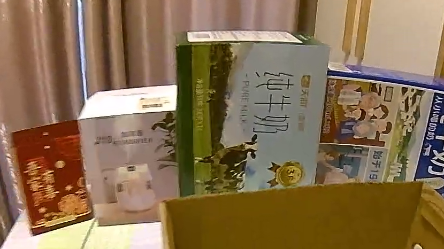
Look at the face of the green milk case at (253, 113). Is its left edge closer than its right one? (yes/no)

Yes.

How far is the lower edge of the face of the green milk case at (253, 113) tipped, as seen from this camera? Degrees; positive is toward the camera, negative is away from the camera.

-20

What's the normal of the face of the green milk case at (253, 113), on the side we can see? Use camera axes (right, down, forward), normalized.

x=0.11, y=0.36, z=-0.93

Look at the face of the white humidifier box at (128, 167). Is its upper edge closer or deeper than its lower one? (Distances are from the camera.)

Closer.

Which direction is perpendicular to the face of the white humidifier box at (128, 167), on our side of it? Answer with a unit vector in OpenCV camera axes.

x=0.09, y=0.35, z=-0.93

